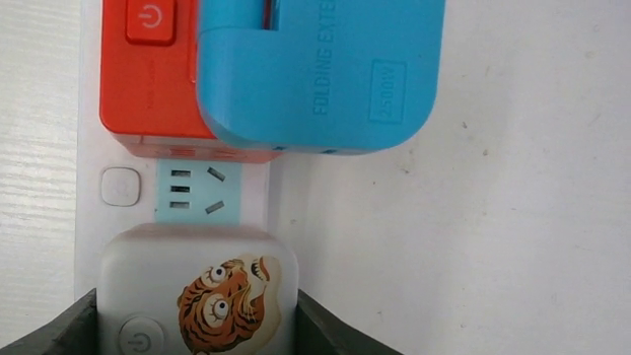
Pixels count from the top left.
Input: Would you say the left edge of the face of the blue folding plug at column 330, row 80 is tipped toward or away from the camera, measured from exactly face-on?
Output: toward
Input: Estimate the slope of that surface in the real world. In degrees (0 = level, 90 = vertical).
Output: 4 degrees
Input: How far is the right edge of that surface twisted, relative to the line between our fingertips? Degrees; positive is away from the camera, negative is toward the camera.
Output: 4
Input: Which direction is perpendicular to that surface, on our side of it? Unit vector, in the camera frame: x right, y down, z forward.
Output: [0.32, -0.02, -0.95]
